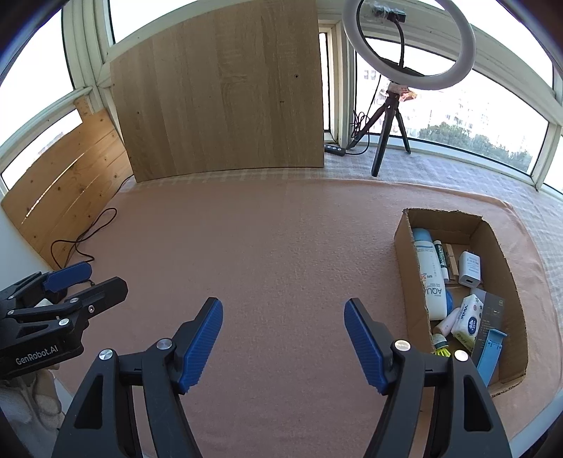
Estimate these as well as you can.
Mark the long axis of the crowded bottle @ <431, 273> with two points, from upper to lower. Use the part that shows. <418, 226> and <439, 320>
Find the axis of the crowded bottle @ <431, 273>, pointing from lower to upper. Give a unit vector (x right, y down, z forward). x=0.21, y=-0.69, z=0.69
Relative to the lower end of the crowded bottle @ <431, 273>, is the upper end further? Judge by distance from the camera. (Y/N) Y
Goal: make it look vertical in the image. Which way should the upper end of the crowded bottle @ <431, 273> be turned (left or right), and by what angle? turn it right by 13°
